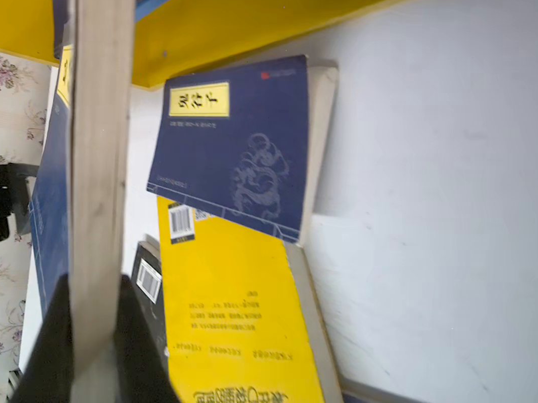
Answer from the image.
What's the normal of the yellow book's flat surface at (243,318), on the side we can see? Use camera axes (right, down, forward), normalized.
x=-0.55, y=-0.11, z=-0.83
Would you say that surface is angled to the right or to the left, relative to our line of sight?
to the left
